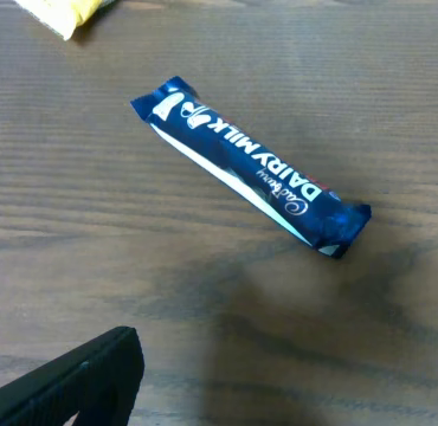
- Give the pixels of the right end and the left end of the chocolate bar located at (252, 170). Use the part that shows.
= (350, 243) and (142, 88)
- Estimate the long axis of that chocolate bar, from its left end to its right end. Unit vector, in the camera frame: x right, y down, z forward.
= [0.70, 0.58, -0.42]
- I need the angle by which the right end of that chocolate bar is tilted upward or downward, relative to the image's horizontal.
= downward by 37 degrees
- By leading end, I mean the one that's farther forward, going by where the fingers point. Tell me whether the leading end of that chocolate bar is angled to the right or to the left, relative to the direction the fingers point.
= to the left
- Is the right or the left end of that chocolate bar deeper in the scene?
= the left end
